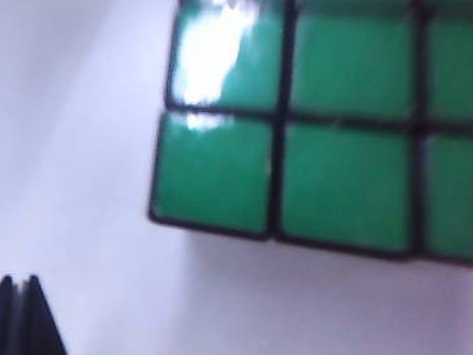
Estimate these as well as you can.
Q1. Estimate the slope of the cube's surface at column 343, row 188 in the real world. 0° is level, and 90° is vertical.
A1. 1 degree

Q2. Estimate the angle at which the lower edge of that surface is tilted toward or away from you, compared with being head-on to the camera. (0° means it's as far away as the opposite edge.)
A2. toward by 7 degrees

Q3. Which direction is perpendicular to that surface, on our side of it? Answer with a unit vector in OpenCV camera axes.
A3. x=-0.03, y=-0.13, z=-0.99

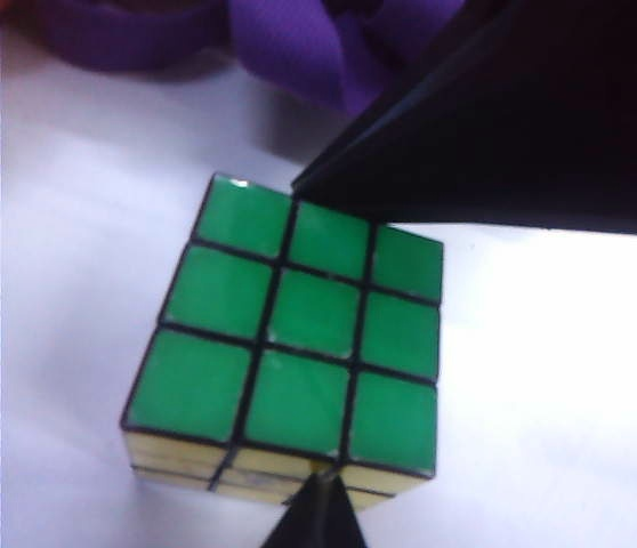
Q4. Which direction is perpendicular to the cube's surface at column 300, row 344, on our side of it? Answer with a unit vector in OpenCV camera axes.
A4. x=0.22, y=-0.45, z=-0.87

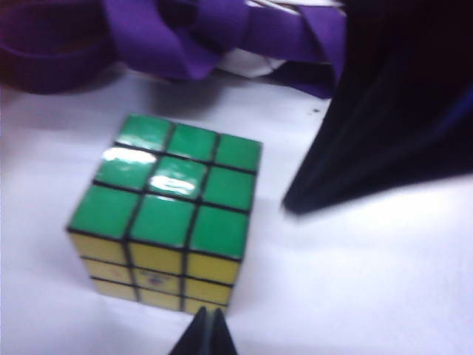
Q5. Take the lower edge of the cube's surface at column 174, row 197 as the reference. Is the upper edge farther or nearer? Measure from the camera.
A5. farther

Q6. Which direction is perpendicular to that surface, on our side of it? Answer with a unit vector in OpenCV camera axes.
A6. x=0.11, y=-0.62, z=-0.78

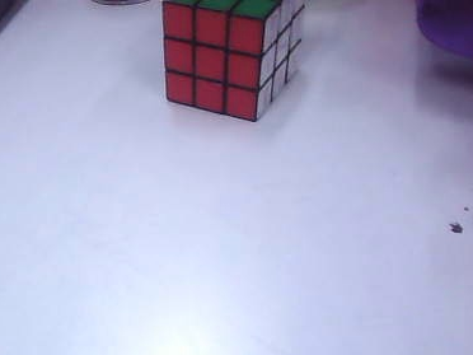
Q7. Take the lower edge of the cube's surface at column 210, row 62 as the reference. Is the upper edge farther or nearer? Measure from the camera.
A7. nearer

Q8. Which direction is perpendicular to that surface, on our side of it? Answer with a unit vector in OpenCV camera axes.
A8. x=-0.41, y=0.56, z=-0.72

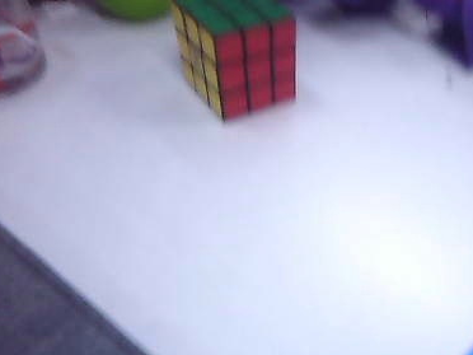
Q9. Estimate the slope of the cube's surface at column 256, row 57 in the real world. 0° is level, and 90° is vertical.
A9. 87 degrees

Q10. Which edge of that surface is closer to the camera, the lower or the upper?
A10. upper

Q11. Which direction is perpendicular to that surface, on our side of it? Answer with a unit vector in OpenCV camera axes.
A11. x=0.46, y=0.52, z=-0.72

